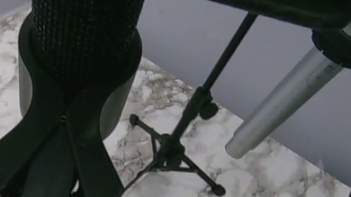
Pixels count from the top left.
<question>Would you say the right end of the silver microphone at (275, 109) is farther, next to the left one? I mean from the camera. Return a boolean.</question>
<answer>False</answer>
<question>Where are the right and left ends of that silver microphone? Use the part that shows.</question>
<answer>(330, 54) and (230, 154)</answer>
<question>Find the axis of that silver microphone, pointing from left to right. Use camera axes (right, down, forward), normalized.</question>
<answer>[0.46, -0.71, -0.53]</answer>
